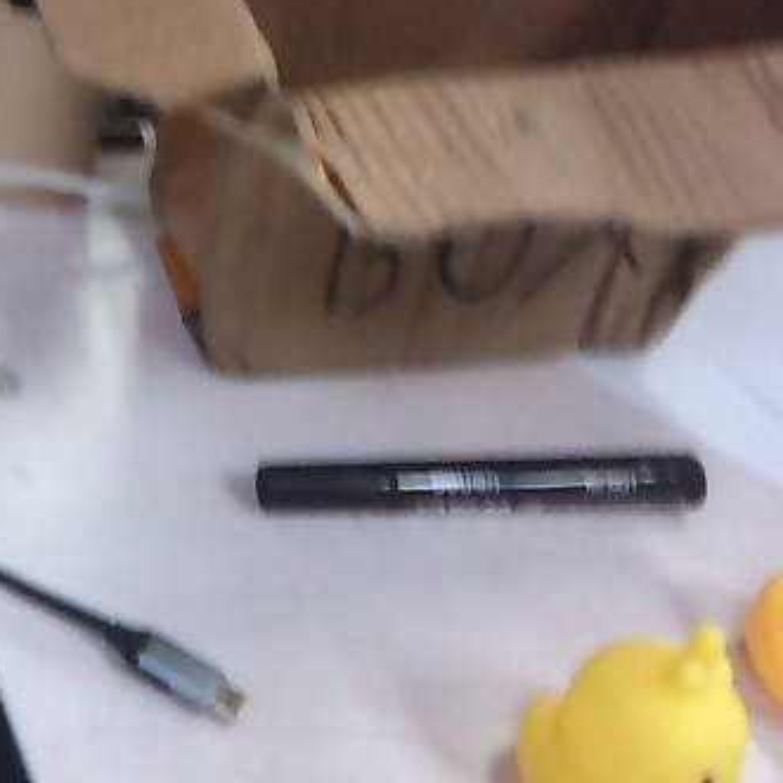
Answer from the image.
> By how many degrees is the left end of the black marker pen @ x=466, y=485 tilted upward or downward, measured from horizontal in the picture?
Down by 1 degree.
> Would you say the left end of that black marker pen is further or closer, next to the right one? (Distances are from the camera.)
Closer.
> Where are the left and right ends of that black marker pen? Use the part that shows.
x=256, y=488 and x=705, y=480
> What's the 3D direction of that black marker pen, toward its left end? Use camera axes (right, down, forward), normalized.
x=-0.93, y=0.03, z=-0.38
